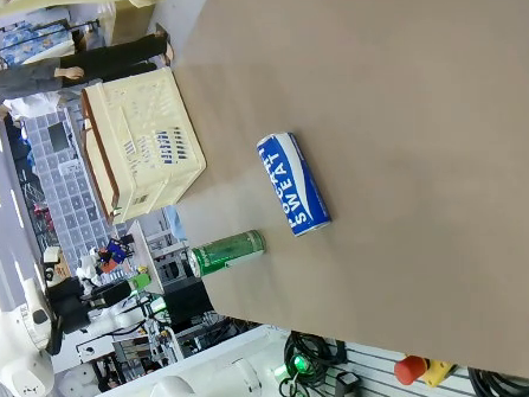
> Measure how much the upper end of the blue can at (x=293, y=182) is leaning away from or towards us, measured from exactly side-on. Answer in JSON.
{"direction": "away", "degrees": 10}
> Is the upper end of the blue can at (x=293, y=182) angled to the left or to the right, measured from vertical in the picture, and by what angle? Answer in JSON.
{"direction": "left", "degrees": 22}
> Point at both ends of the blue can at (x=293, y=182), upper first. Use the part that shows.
(x=272, y=134) and (x=312, y=230)
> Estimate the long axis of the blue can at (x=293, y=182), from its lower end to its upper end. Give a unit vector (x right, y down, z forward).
[-0.37, -0.92, 0.17]
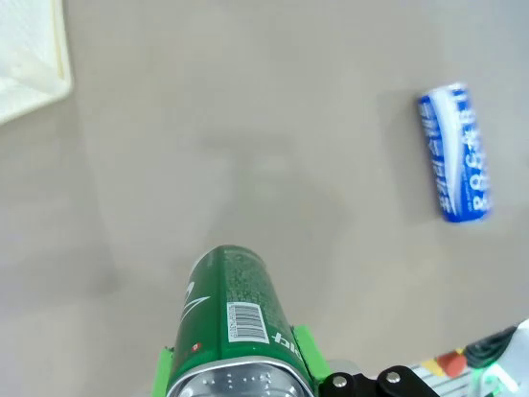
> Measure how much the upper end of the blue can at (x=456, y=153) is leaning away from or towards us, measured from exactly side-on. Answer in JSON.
{"direction": "towards", "degrees": 6}
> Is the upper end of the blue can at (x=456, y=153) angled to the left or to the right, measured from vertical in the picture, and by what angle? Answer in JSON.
{"direction": "left", "degrees": 12}
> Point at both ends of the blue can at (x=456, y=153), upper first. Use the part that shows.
(x=438, y=87) and (x=467, y=221)
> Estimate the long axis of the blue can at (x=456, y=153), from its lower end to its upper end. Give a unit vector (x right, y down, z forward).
[-0.27, -0.96, -0.10]
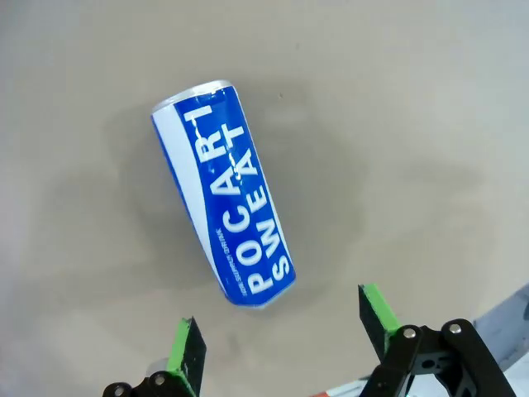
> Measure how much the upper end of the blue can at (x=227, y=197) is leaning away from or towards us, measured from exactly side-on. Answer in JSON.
{"direction": "towards", "degrees": 15}
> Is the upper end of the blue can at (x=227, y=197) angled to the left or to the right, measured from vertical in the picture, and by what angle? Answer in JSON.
{"direction": "left", "degrees": 19}
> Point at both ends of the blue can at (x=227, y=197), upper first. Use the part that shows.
(x=191, y=88) and (x=266, y=305)
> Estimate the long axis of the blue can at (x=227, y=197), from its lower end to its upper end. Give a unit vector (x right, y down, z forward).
[-0.29, -0.92, -0.27]
